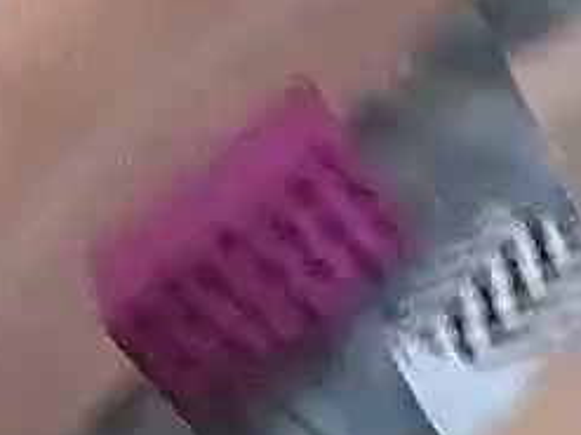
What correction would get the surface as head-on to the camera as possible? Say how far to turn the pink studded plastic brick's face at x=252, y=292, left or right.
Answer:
turn it left by 12°
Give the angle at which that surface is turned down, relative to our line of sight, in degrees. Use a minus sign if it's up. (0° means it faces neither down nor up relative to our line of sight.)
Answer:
27
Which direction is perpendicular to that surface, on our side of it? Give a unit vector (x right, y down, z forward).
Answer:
(0.21, 0.41, -0.89)
